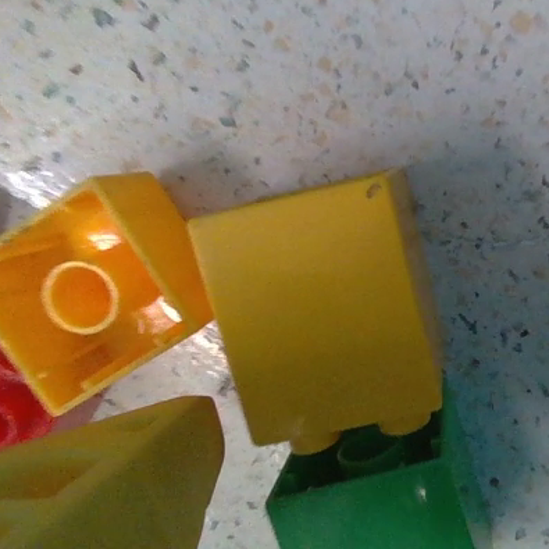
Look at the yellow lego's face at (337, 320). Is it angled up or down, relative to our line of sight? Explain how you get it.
Normal (right, down, forward): (-0.28, 0.23, -0.93)
Result: down
